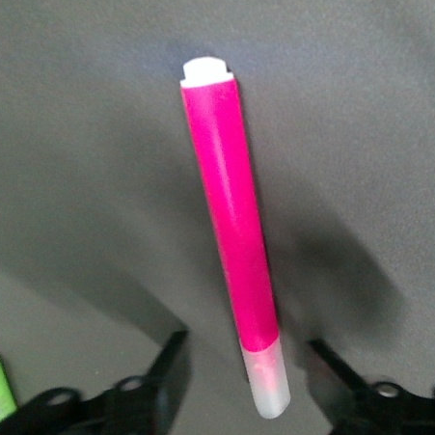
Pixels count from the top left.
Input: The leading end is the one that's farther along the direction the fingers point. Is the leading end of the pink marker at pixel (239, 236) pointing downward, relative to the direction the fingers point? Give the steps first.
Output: Ends: lower (274, 417); upper (204, 57)
Axis, upper to lower (right, down, forward): [0.19, 0.90, 0.38]
Fingers: [0.15, -0.07, 0.99]
Result: yes
